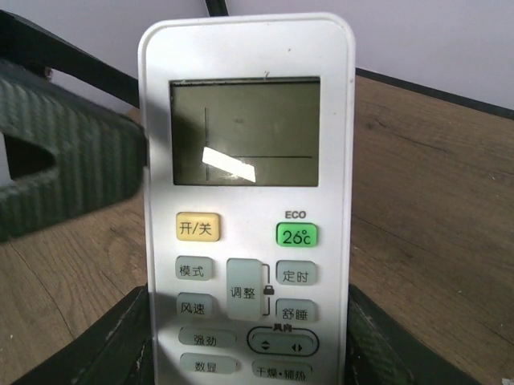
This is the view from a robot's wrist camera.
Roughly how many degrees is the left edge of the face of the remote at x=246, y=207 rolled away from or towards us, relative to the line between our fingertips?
Away from us by 6 deg
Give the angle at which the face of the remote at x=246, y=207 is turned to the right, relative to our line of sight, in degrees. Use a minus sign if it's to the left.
-9
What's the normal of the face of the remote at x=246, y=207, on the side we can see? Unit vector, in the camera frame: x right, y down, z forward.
(-0.12, 0.09, -0.99)
